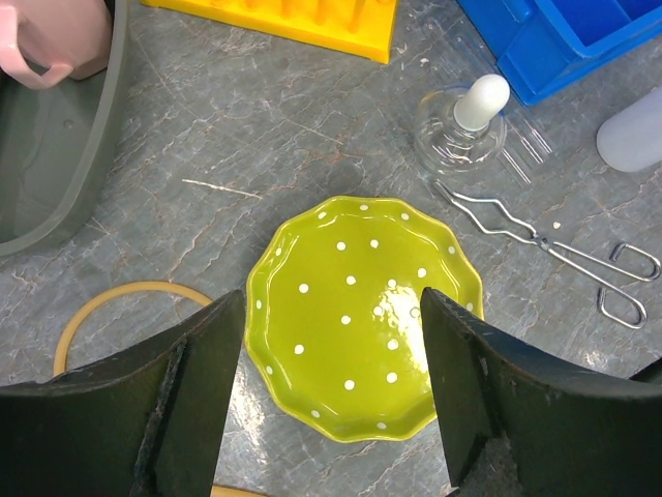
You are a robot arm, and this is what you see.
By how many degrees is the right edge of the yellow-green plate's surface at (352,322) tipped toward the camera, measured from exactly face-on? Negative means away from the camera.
-9
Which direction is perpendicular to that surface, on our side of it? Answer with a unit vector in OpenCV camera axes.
x=0.11, y=-0.18, z=-0.98
